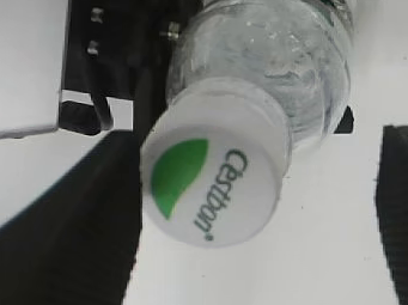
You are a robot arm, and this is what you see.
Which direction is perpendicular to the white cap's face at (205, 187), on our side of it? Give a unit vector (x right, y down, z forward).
x=-0.19, y=0.47, z=-0.86

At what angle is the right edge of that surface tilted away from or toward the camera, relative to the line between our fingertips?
toward the camera by 7 degrees

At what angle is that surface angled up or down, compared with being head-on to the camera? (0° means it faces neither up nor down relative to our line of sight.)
down by 32 degrees

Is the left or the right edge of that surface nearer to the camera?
the right edge

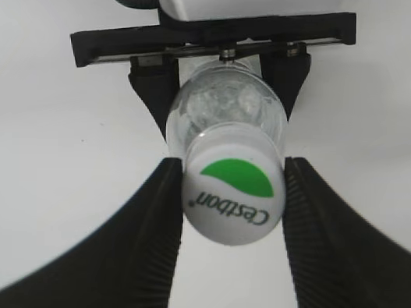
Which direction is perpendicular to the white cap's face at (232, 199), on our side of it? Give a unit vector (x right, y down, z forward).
x=-0.08, y=0.31, z=-0.95

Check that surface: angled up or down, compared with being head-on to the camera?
down

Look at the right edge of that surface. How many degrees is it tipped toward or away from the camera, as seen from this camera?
toward the camera by 1 degree

